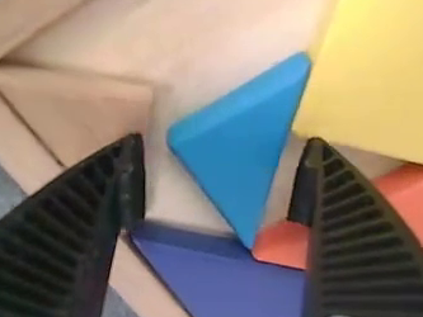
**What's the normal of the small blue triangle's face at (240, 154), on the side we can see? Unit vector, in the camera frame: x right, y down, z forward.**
(0.07, 0.51, -0.86)

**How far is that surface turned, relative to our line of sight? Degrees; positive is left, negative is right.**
-7

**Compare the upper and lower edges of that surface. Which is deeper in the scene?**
the lower edge

